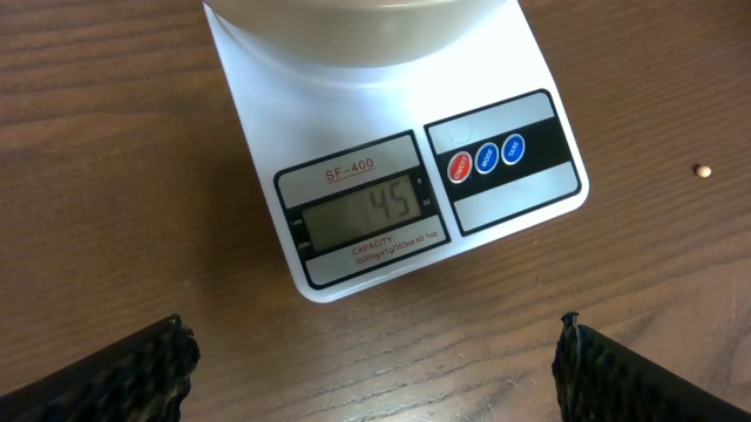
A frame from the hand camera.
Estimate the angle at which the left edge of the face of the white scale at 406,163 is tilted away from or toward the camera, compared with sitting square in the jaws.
7° toward.

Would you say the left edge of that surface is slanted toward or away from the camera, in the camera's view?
Toward.

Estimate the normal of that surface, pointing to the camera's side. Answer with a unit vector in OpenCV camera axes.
x=0.12, y=-0.04, z=-0.99

